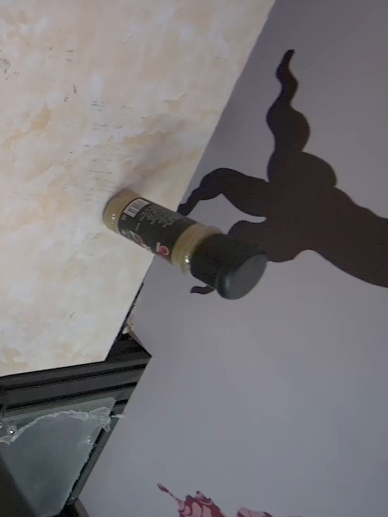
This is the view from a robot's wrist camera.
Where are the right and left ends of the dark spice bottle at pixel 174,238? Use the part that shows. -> 258,281 and 107,203
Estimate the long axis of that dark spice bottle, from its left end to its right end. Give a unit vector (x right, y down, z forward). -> [0.78, 0.46, -0.42]
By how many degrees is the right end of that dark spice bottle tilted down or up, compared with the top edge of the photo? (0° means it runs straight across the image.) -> 27 degrees down
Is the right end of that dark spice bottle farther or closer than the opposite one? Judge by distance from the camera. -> closer
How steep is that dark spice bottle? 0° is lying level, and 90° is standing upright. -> 88 degrees
